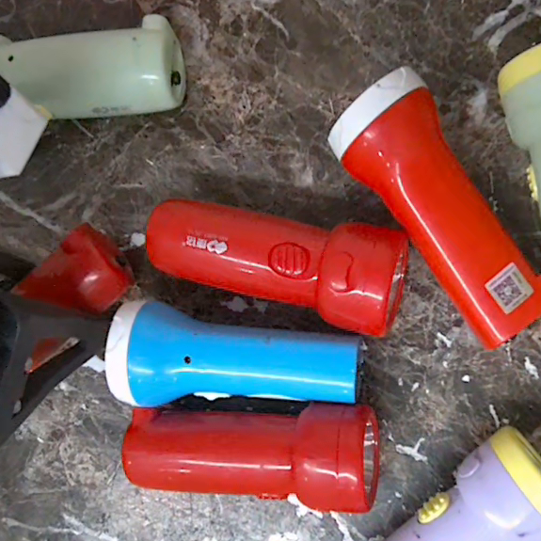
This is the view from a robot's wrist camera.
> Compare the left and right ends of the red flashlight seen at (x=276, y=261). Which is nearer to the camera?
Right.
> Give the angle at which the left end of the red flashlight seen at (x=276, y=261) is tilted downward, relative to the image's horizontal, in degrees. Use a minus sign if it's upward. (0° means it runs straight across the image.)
-14
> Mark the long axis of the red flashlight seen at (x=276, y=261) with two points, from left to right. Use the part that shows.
(x=146, y=228) and (x=402, y=293)
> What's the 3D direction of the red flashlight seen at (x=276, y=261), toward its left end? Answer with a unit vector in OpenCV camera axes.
(-0.91, -0.21, 0.35)
